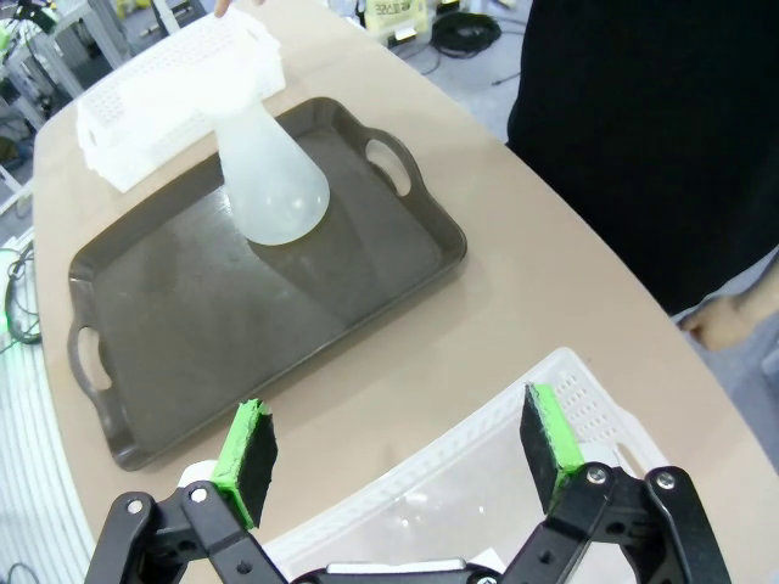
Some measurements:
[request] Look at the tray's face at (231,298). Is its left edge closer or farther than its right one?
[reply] Farther.
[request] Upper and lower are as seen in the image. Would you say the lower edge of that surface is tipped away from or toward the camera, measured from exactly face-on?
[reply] Toward.
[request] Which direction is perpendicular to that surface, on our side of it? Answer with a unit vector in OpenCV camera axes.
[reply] [-0.12, -0.42, -0.90]
